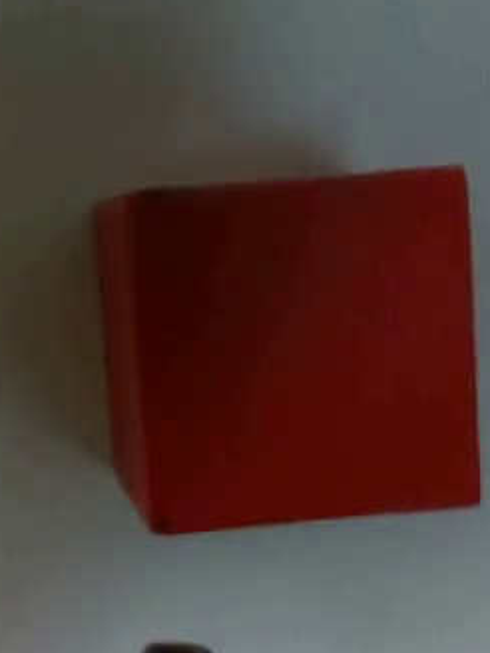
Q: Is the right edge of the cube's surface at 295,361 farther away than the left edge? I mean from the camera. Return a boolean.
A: True
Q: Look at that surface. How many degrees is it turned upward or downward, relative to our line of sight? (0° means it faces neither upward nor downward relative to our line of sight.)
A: Downward by 2°.
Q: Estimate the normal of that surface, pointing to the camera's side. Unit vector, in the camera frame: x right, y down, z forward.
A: [0.20, 0.01, -0.98]
